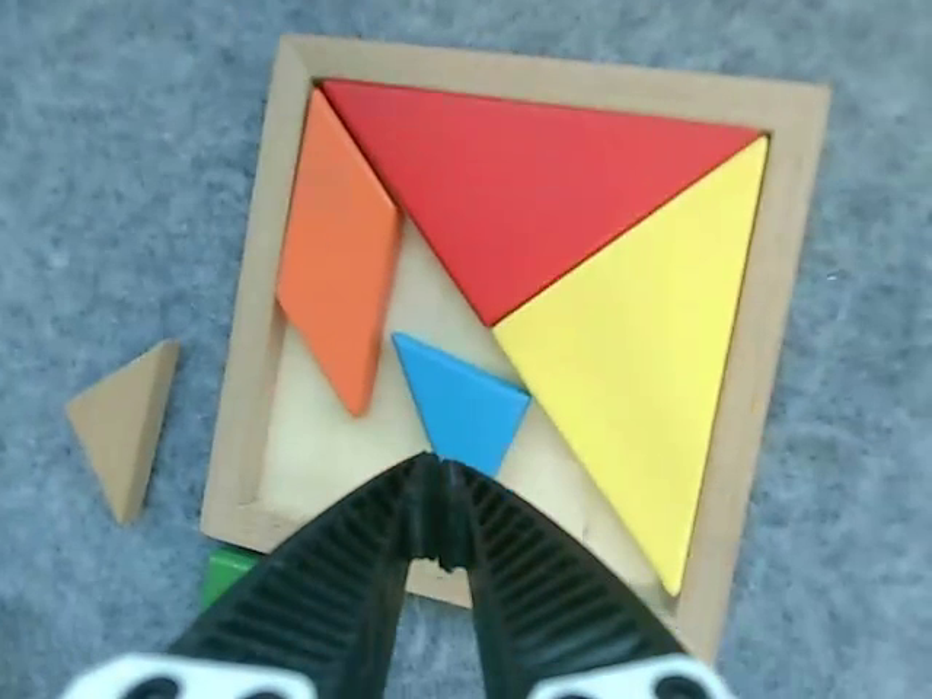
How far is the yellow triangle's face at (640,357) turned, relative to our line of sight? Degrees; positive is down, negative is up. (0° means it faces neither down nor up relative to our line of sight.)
2

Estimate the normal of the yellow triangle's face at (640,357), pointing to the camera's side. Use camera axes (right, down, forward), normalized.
(-0.21, 0.01, -0.98)

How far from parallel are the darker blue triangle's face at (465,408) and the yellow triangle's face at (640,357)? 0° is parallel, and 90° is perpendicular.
6°.

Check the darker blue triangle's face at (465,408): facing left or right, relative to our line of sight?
Left.

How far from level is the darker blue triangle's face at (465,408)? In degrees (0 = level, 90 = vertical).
5°.

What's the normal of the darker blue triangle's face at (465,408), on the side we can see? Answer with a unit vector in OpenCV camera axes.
(-0.31, 0.03, -0.95)

